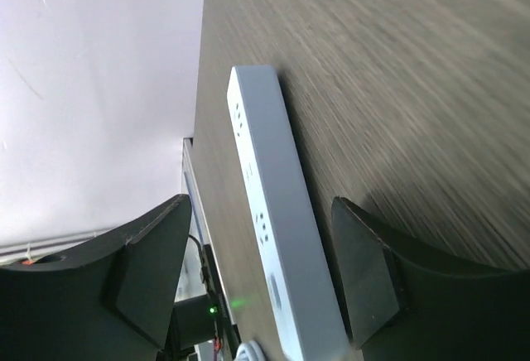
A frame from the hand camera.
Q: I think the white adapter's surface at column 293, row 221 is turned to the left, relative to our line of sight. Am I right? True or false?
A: False
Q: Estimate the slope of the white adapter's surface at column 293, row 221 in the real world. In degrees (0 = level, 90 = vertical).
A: 78°
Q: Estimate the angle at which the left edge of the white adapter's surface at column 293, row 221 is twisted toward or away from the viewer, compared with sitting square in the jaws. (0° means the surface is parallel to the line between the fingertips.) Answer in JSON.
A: {"direction": "toward", "degrees": 7}
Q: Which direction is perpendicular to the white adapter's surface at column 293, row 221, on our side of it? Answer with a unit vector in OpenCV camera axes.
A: (0.12, -0.20, -0.97)
